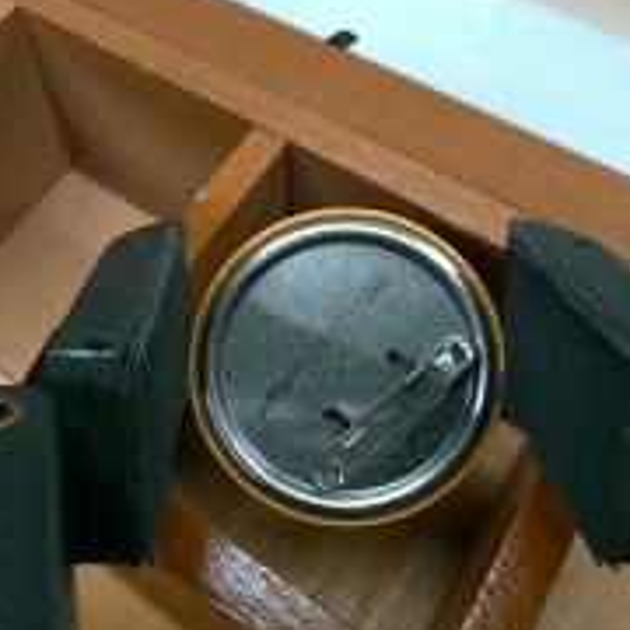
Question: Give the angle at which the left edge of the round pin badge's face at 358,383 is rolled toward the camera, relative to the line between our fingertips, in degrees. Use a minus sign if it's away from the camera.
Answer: -4

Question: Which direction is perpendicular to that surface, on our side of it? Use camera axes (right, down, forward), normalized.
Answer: (-0.02, -0.09, -1.00)

